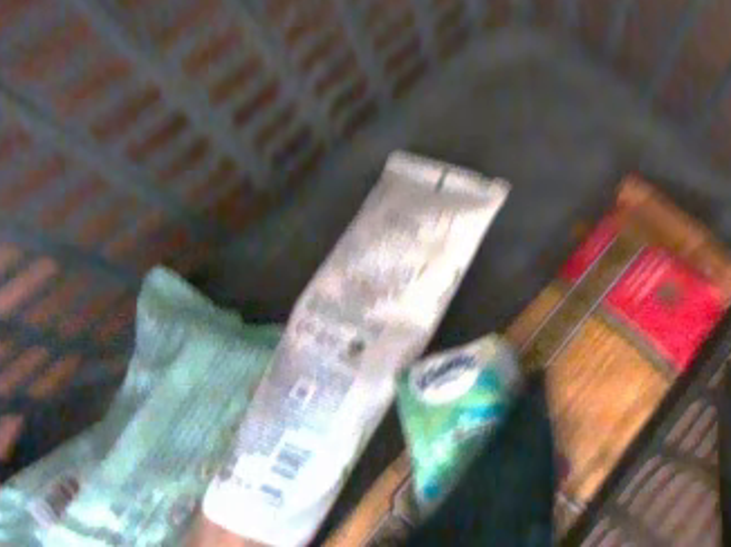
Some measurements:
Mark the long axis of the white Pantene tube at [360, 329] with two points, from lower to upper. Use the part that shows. [248, 539] and [454, 155]
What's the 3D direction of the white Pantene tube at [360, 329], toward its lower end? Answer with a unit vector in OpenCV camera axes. [-0.44, 0.87, -0.22]
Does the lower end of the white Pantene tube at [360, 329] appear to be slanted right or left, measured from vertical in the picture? left
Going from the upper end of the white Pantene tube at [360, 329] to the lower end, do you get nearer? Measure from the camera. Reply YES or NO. YES
